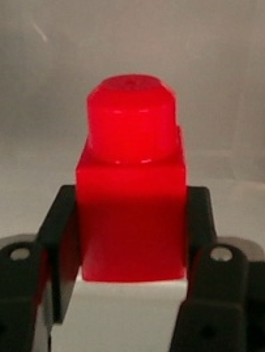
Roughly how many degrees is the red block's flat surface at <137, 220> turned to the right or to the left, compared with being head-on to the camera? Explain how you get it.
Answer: Normal (right, down, forward): (-0.03, 0.38, -0.93)
Result: 1 deg left
